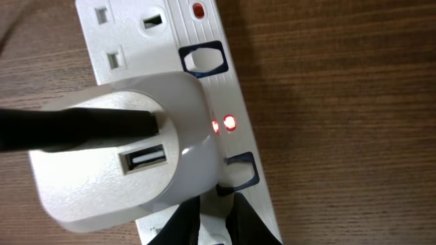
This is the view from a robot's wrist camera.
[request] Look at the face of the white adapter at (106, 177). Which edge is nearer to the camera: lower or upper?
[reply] Upper
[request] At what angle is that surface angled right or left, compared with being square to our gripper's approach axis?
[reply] Left by 5 degrees
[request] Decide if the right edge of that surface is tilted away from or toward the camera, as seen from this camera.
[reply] Toward
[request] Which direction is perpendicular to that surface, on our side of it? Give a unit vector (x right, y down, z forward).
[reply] x=-0.08, y=0.09, z=-0.99
